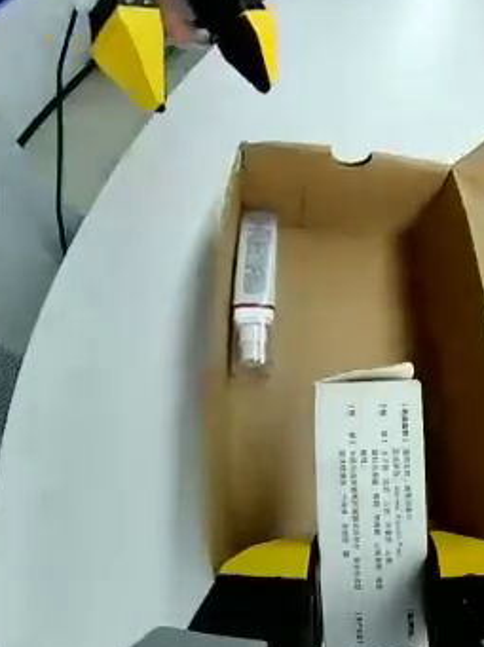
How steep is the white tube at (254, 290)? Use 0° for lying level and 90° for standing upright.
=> 4°
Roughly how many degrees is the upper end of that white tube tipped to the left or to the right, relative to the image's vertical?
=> right by 4°
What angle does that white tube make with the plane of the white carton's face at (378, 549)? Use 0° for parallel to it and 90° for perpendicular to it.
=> 2°
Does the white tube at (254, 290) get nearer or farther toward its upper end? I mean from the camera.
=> farther
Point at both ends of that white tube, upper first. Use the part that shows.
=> (260, 212) and (250, 368)
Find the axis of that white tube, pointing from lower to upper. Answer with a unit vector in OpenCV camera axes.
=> (0.05, -0.94, 0.34)
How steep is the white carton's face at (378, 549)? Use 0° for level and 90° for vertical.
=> 12°
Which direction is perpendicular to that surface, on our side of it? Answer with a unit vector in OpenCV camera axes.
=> (-0.23, -0.37, -0.90)
